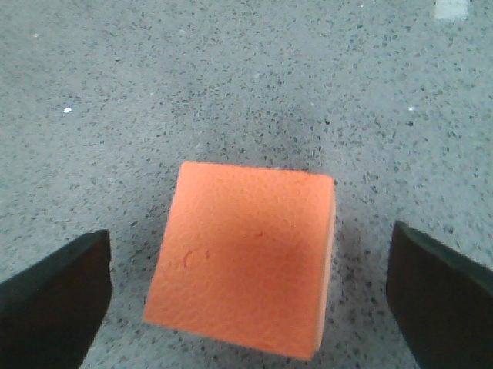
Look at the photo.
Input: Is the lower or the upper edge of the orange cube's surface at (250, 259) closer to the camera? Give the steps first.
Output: Normal (right, down, forward): [-0.20, -0.33, -0.92]
Result: The lower edge
